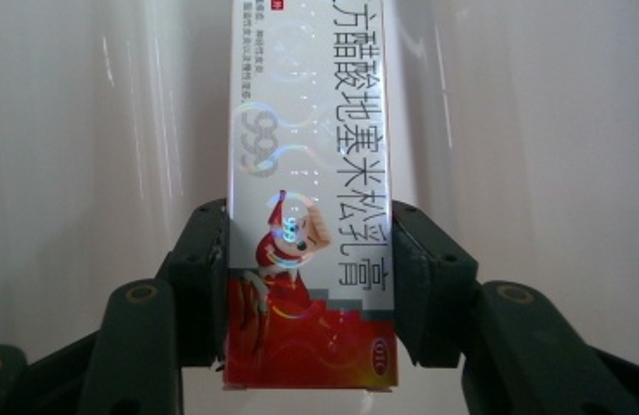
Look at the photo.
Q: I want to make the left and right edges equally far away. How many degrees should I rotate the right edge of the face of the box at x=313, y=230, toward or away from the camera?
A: Turn it toward the camera by 4 degrees
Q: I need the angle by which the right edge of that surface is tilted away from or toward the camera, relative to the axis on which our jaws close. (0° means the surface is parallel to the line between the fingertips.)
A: Toward by 2 degrees
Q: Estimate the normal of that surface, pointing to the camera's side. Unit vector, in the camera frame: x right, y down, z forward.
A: [0.09, -0.19, -0.98]
